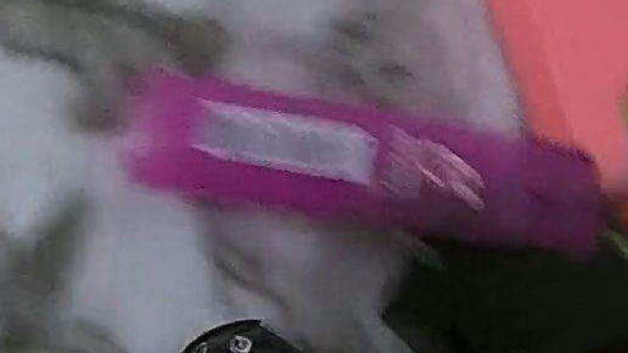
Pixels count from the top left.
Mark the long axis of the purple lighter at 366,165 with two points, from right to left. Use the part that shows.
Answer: 604,211 and 128,121
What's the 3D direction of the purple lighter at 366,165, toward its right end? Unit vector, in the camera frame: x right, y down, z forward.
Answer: x=0.98, y=0.18, z=0.05
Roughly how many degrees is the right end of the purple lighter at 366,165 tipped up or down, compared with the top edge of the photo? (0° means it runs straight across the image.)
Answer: 11 degrees down.
